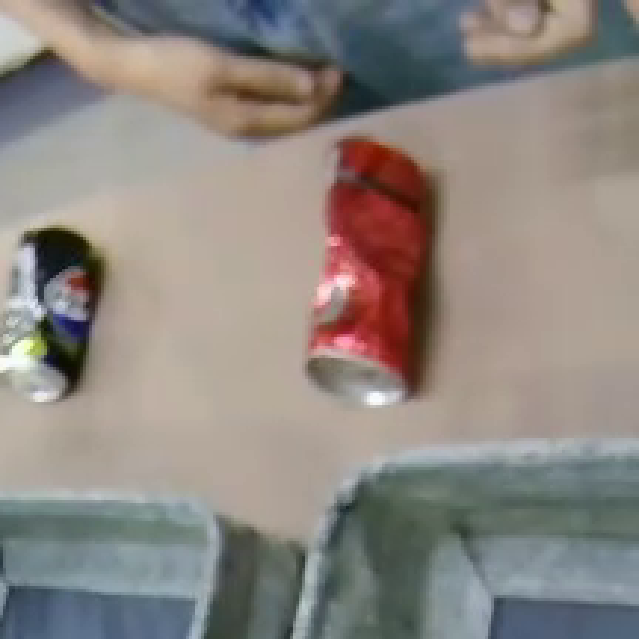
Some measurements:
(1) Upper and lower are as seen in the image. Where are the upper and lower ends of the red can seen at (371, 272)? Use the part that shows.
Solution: (379, 142) and (356, 402)
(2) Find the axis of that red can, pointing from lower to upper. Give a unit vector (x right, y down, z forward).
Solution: x=0.16, y=-0.90, z=0.40
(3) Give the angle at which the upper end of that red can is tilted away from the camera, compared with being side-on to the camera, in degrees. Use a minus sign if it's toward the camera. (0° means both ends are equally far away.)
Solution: 27
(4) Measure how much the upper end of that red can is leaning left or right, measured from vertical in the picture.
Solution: 5 degrees right
